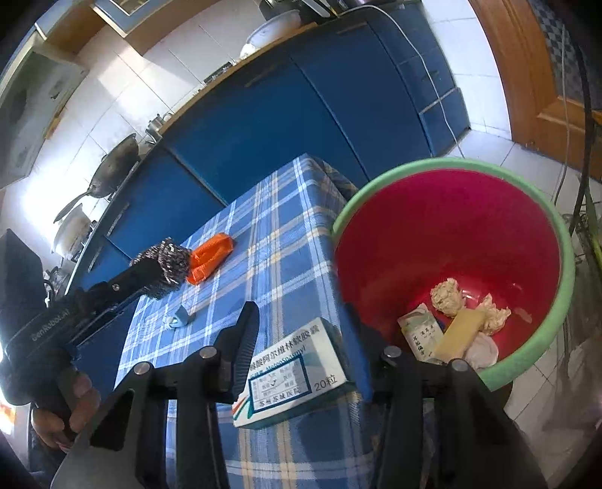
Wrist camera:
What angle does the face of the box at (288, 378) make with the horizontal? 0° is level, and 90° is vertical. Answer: 3 degrees
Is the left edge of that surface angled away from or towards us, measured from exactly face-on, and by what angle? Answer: away from us by 37 degrees
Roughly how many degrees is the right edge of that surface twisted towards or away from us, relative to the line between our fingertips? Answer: towards us by 34 degrees
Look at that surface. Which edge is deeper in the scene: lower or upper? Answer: the upper edge
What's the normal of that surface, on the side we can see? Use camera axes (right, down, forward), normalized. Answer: x=-0.54, y=-0.63, z=-0.55
